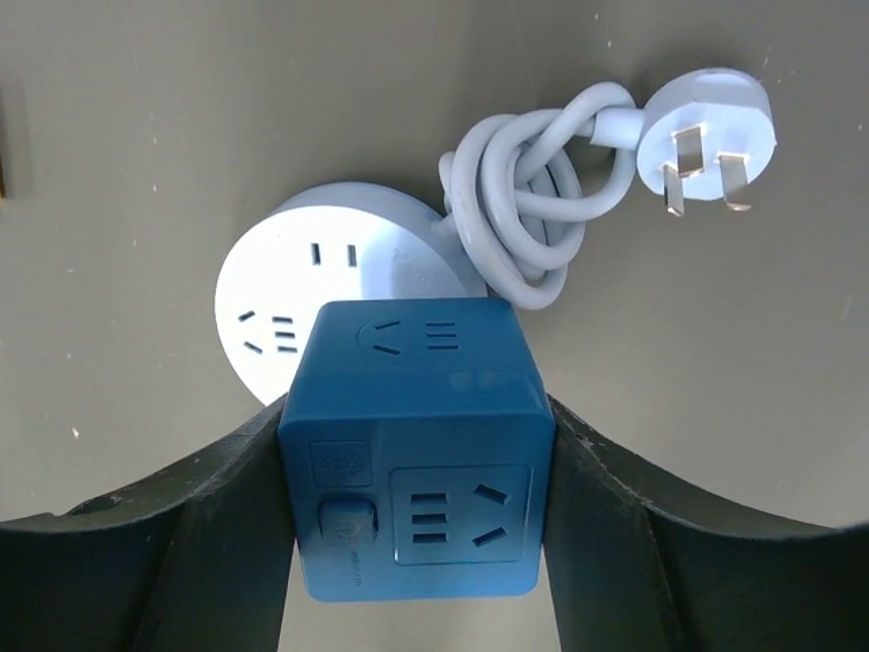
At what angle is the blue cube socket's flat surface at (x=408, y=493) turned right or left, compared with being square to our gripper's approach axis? right by 1 deg
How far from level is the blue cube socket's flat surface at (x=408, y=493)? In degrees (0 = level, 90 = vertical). 12 deg
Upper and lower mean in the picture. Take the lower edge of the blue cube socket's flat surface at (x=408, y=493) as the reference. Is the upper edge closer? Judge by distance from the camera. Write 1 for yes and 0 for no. 1
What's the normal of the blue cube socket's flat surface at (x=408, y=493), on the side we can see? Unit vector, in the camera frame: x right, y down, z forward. [0.03, 0.36, -0.93]
